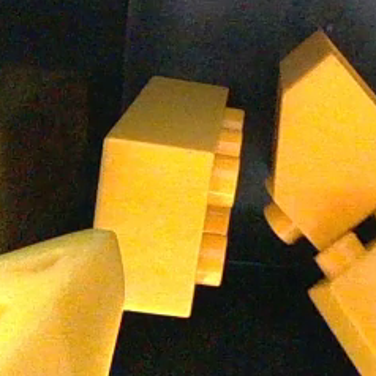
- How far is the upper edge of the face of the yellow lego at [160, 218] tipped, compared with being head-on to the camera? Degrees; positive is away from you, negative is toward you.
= -26
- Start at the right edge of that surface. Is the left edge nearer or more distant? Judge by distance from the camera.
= More distant
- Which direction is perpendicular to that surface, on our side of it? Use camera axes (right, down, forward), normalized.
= x=-0.12, y=0.39, z=-0.91
